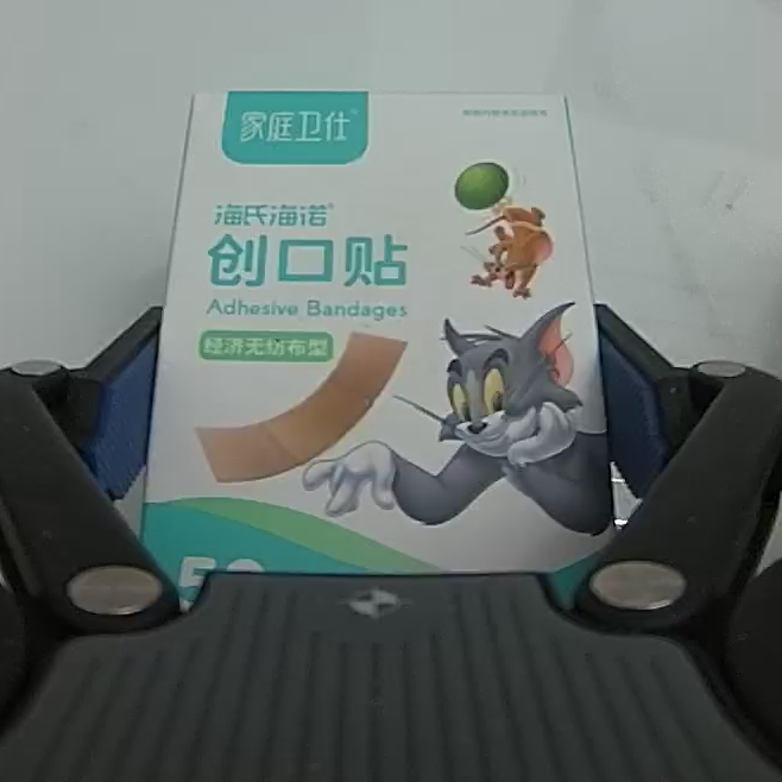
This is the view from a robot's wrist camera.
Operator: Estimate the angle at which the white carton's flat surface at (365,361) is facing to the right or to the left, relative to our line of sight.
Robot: 0°
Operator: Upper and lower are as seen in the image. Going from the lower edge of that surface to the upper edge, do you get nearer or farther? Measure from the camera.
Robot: farther
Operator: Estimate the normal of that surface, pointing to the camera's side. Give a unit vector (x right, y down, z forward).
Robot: [0.03, -0.31, -0.95]
